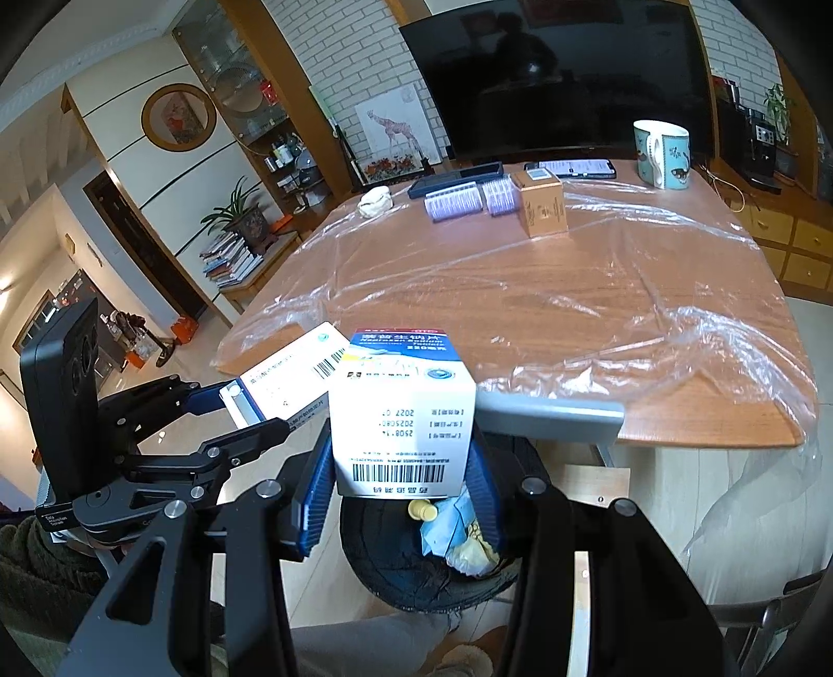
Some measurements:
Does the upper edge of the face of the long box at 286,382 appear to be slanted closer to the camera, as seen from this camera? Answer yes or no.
No

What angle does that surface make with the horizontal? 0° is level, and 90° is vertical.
22°

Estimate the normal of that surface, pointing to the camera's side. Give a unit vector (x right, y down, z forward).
[0.03, -0.65, -0.76]

